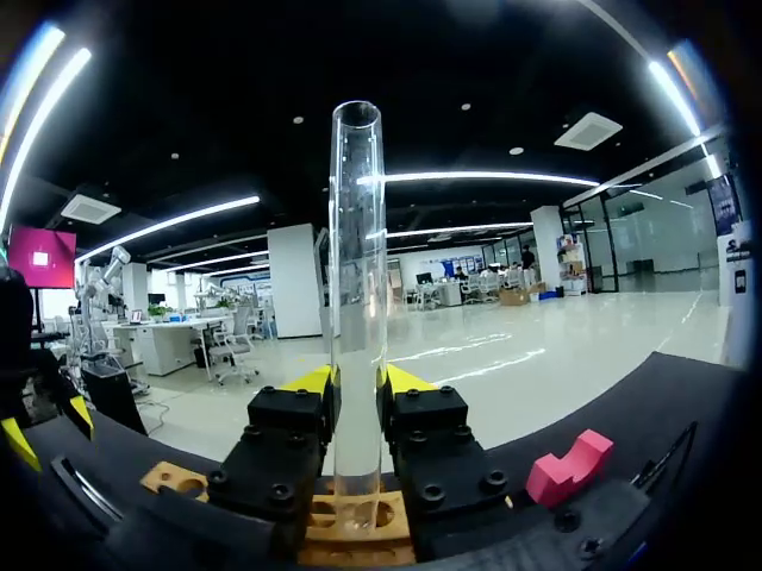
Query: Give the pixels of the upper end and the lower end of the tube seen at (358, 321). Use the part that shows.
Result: (356, 101) and (363, 535)
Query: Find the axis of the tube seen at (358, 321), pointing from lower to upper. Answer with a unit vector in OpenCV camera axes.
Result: (-0.02, -1.00, 0.09)
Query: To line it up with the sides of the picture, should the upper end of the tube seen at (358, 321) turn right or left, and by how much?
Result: Turn it 1° right
